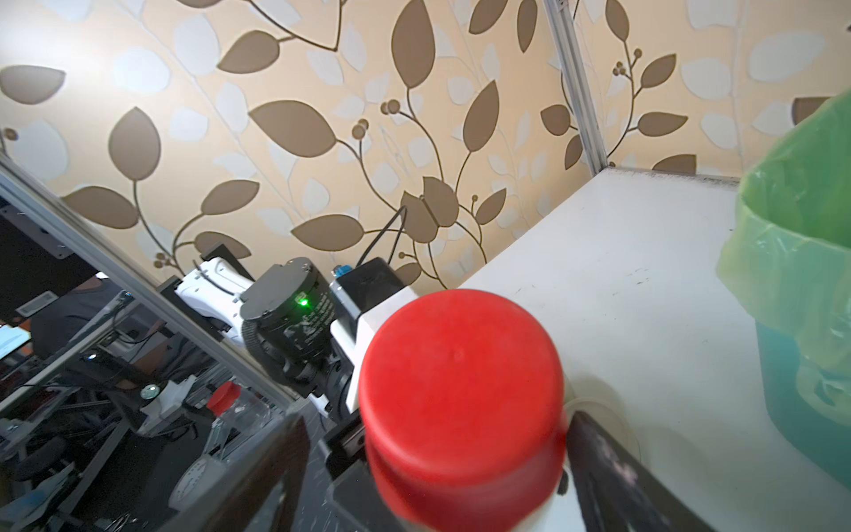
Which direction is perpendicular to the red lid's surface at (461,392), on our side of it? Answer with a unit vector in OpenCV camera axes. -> (-0.11, -0.66, -0.74)
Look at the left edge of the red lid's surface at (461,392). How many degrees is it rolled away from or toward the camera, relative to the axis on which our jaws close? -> 5° away.
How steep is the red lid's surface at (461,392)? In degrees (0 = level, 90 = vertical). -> 30°.
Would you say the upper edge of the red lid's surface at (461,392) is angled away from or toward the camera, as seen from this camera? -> Away.
